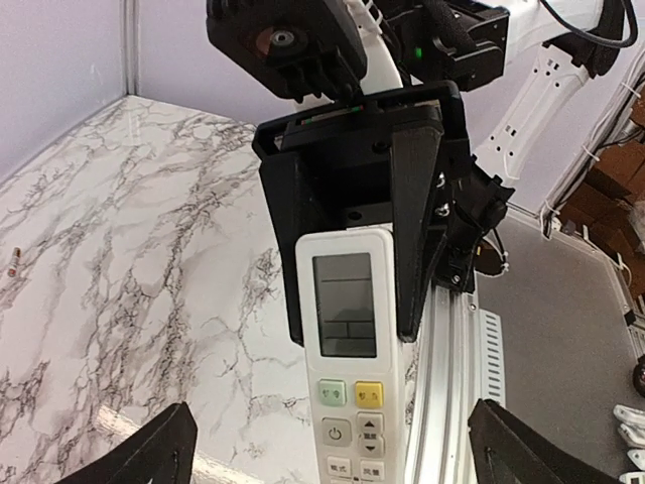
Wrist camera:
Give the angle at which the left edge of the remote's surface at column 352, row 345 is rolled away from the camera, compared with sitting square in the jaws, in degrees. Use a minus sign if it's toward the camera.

19

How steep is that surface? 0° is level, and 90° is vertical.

54°

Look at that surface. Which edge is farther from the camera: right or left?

left

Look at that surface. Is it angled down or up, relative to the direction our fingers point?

up

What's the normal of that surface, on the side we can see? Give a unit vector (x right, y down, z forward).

(-0.36, 0.00, -0.93)

